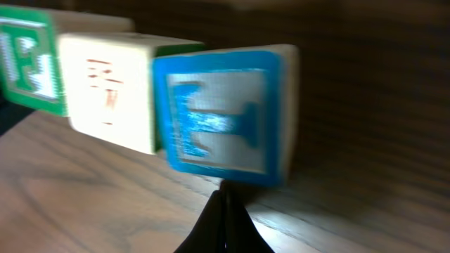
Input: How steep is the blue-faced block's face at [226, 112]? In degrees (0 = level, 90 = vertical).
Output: 3 degrees.
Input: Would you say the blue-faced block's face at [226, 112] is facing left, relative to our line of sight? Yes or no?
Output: Yes.
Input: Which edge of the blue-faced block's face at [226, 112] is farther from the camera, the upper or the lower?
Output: Lower.
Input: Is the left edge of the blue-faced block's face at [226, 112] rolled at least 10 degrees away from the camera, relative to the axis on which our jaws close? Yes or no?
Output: Yes.
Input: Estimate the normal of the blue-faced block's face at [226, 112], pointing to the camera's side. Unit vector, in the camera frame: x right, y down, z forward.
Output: (-0.32, 0.31, -0.89)
